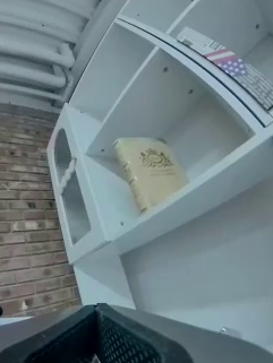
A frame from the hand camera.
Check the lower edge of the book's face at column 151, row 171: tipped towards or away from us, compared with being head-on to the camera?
towards
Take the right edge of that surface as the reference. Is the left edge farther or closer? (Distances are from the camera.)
closer
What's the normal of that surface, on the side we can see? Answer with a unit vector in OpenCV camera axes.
x=0.38, y=-0.55, z=-0.75
